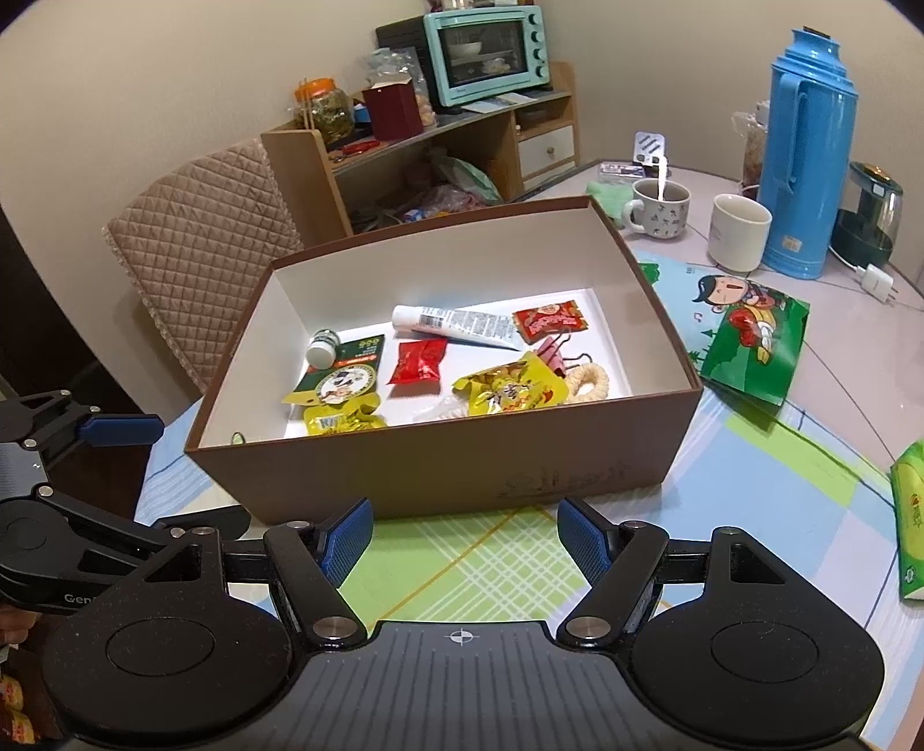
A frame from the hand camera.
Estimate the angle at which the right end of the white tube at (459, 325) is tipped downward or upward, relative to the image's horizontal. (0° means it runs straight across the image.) down by 9°
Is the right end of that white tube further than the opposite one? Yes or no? no
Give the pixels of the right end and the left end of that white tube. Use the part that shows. (526, 336) and (392, 314)
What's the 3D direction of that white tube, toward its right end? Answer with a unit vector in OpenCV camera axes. (0.97, 0.18, -0.15)
